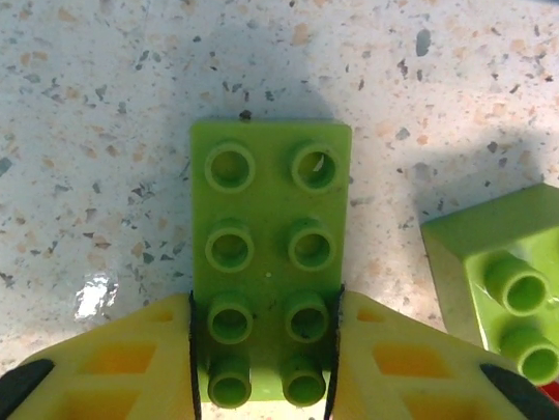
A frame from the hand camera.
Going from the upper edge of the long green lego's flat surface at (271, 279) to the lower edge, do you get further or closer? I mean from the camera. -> Further.
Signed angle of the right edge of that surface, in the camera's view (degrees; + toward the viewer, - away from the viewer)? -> -5
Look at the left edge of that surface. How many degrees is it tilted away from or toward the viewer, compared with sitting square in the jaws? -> Toward the viewer by 4°.
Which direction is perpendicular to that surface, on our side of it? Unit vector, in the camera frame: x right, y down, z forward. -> [0.10, 0.31, -0.95]
